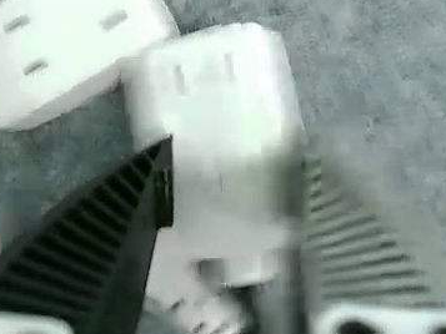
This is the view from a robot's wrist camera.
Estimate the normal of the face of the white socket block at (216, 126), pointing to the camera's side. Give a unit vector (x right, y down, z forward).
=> (-0.12, 0.08, -0.99)
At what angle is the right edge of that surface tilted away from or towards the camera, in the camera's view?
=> towards by 8 degrees
